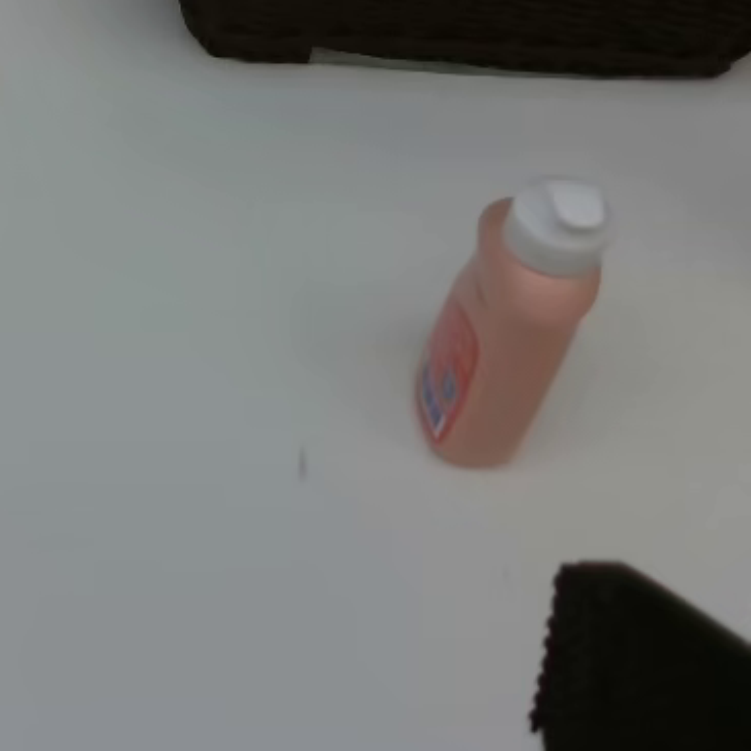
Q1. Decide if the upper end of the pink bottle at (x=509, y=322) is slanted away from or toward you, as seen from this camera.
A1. toward

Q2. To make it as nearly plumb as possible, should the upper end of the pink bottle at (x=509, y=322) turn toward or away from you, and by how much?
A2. turn it 3 degrees toward me

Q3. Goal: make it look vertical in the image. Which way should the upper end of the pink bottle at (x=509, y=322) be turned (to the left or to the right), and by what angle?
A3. turn it 21 degrees left

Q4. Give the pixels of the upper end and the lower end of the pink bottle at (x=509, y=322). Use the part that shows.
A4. (x=564, y=177) and (x=456, y=463)

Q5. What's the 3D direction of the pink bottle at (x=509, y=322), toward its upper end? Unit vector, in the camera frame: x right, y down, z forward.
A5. x=0.17, y=-0.63, z=-0.76

